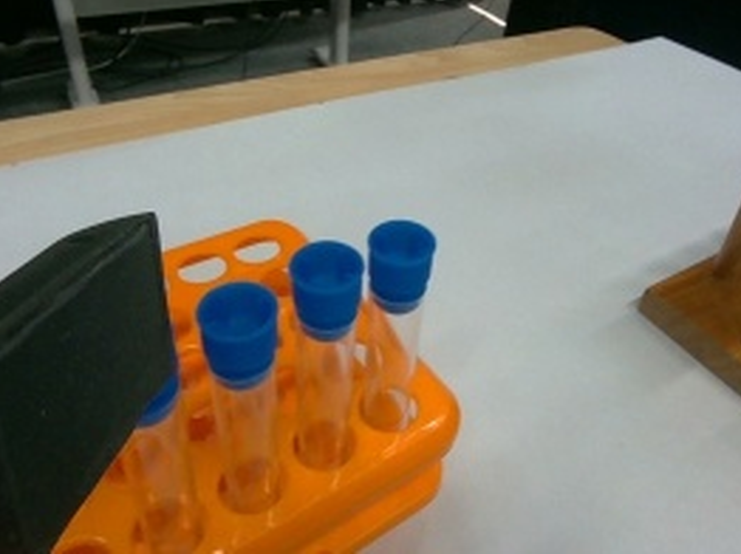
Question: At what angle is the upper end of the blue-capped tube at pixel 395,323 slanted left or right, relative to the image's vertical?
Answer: Right by 5°.

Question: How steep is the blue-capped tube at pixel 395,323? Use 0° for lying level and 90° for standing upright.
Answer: 87°.

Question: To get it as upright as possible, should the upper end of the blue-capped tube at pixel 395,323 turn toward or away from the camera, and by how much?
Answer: Turn it away from the camera by 2°.

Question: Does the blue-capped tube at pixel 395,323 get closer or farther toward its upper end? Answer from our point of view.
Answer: Closer.

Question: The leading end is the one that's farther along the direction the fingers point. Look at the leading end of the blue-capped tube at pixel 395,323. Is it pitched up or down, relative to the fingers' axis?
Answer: Down.

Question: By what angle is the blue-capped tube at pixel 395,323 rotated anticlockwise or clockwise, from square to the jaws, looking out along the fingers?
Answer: Clockwise by 4°.

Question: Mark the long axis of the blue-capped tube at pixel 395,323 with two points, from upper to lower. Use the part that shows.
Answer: 403,221 and 386,431

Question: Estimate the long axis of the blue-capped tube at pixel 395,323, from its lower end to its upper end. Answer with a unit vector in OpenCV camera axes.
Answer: (0.03, -0.72, -0.70)

